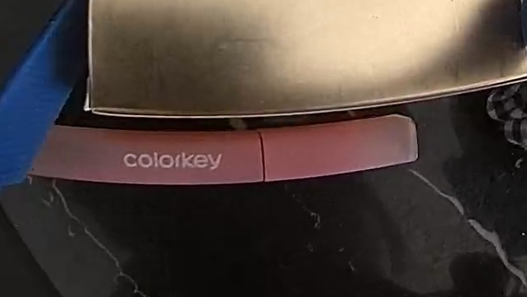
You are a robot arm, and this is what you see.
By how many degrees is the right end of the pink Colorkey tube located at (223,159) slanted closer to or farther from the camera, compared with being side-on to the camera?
Farther by 5°
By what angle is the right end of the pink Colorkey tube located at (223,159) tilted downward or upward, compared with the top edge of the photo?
Up by 2°
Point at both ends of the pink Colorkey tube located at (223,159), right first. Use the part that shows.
(417,134) and (28,151)
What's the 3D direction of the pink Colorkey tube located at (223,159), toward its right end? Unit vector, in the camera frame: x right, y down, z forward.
x=0.98, y=-0.09, z=0.15
